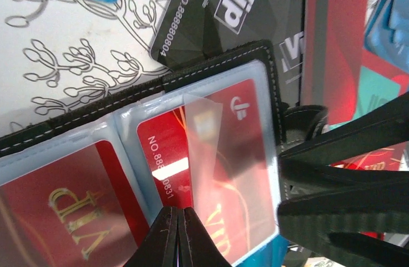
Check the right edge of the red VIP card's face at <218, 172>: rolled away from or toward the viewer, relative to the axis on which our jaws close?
away
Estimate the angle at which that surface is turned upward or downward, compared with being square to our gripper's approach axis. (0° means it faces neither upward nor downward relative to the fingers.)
12 deg up
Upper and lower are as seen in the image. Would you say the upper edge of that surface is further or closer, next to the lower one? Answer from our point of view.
closer
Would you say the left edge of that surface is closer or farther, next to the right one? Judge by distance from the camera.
closer
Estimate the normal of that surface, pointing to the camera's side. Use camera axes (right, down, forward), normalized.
x=0.59, y=0.19, z=-0.79
